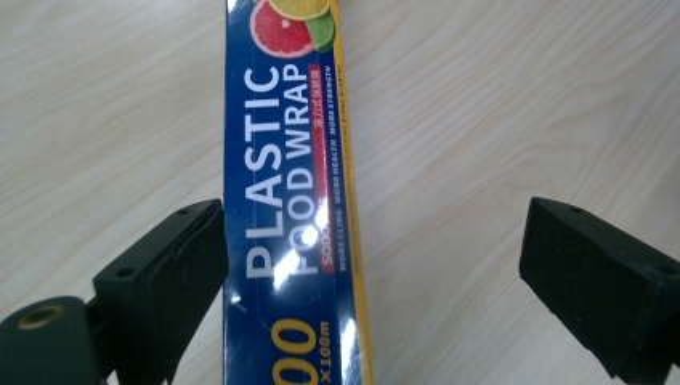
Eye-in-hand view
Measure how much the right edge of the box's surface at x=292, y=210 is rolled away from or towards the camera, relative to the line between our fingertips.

6 deg away from the camera

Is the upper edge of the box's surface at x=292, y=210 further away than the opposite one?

Yes

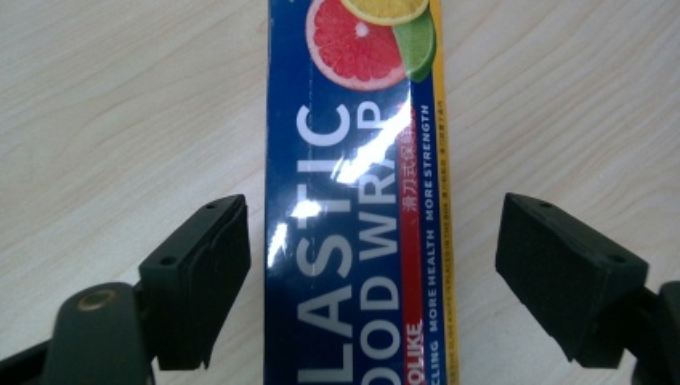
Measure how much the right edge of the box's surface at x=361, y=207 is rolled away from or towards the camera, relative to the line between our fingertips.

4 deg away from the camera

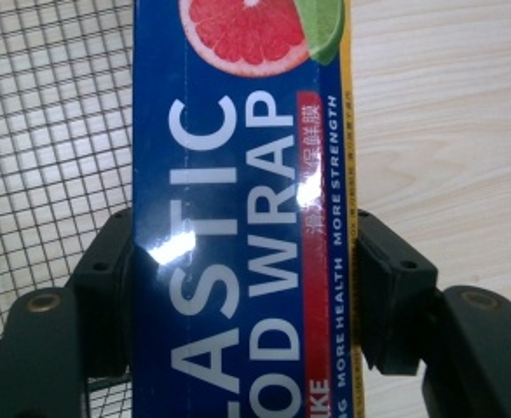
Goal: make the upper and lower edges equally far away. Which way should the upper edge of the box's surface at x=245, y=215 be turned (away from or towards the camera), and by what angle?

Turn it 3 deg towards the camera

